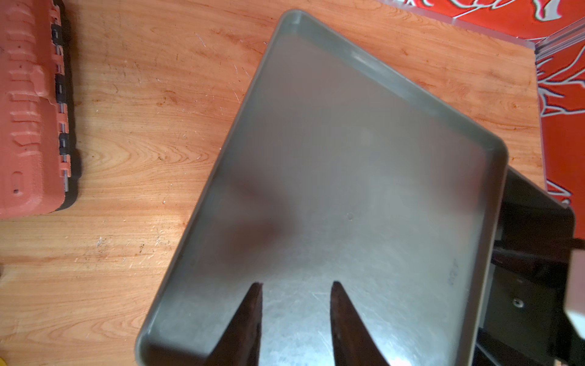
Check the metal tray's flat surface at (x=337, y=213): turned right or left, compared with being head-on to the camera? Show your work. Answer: Normal (right, down, forward): x=0.22, y=-0.07, z=-0.97
Result: right
